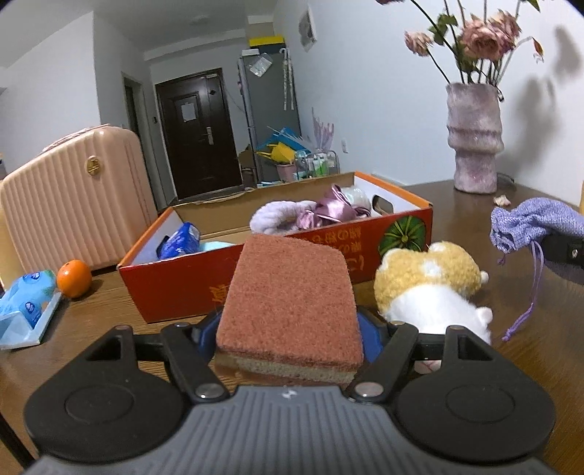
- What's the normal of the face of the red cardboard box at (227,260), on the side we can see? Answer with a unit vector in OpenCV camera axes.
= [0.16, 0.40, -0.90]
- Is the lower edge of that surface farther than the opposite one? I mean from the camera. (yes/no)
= yes
